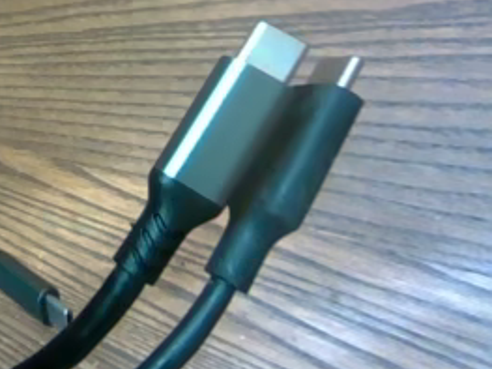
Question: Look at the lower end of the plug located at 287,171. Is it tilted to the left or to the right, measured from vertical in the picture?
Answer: Left.

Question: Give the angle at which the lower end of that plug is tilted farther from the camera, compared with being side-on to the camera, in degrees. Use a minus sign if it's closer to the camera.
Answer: -6

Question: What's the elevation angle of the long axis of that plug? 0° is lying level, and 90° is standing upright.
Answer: 4 degrees.

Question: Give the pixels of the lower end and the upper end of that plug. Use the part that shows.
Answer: 224,282 and 352,55

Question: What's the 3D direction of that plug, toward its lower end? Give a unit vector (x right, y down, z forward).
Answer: x=-0.47, y=0.88, z=-0.07

